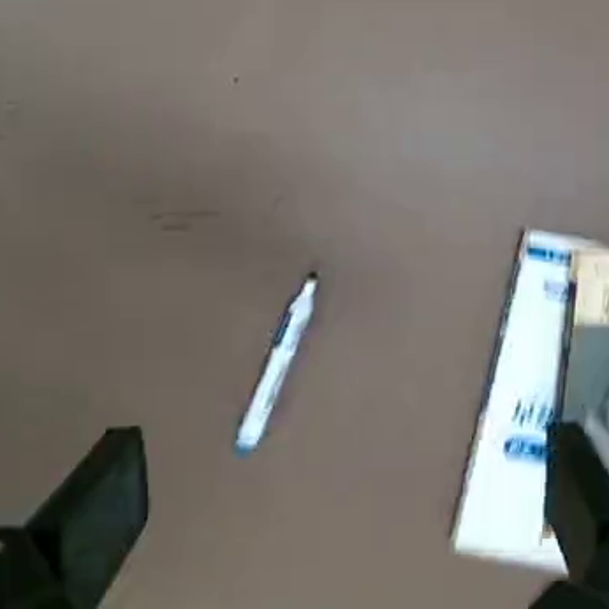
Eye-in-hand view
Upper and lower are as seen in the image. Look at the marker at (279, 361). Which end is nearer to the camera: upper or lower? the upper end
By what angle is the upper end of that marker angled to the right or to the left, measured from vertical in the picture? to the right by 21 degrees
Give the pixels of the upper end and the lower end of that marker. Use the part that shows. (313, 272) and (241, 455)
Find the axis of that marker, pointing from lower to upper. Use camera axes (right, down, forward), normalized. [0.35, -0.91, -0.21]
